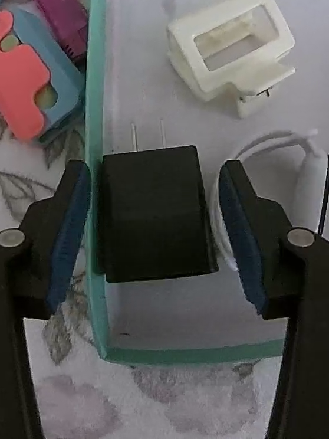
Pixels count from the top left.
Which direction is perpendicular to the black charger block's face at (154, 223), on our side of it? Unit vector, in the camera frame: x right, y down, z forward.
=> [-0.09, -0.06, -0.99]
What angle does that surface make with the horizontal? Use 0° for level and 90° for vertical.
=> 6°
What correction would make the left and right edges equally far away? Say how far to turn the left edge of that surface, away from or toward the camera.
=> Turn it toward the camera by 7°
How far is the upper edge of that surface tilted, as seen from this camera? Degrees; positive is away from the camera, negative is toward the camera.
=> 3
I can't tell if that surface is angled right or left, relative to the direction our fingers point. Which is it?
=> Left
